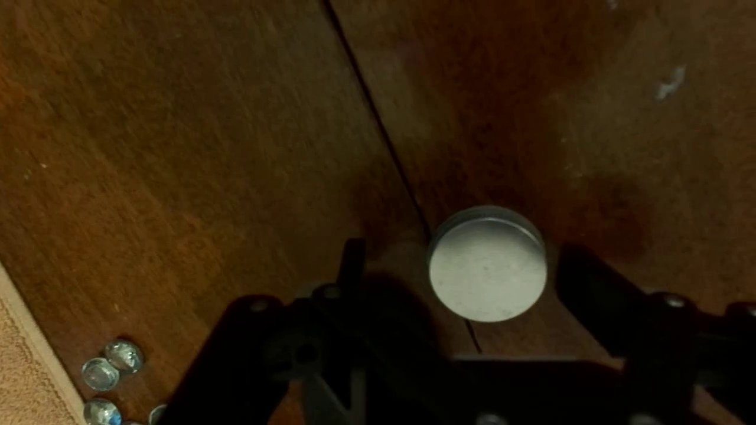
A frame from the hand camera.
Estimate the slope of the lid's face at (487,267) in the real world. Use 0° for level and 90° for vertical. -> 2 degrees
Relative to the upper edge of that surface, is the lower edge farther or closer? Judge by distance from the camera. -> farther
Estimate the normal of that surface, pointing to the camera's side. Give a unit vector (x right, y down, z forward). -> x=-0.20, y=0.32, z=-0.93
